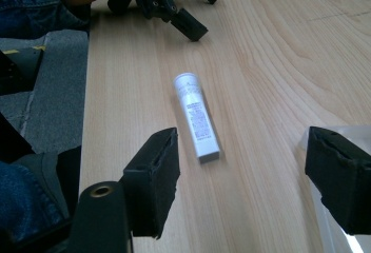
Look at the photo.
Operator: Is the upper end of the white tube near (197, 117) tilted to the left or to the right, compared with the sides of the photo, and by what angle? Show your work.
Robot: Ends: upper (182, 73); lower (212, 160)
Result: 19 deg left
